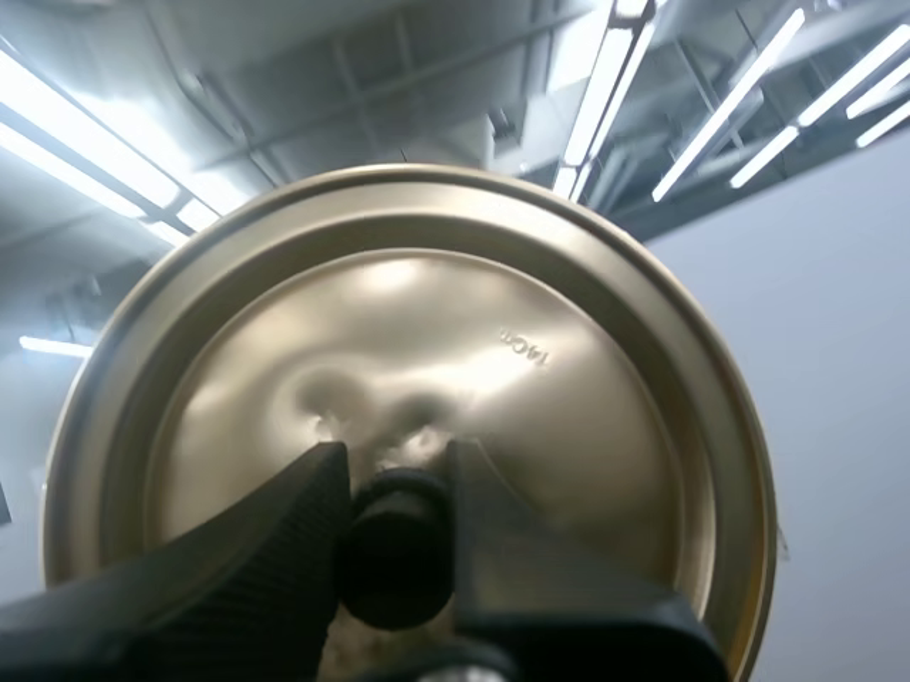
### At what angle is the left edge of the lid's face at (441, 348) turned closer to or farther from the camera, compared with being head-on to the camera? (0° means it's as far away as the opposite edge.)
3 degrees farther

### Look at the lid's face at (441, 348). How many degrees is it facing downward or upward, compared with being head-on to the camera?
1 degree up

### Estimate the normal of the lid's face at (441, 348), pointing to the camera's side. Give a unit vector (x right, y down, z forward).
(-0.04, -0.04, -1.00)

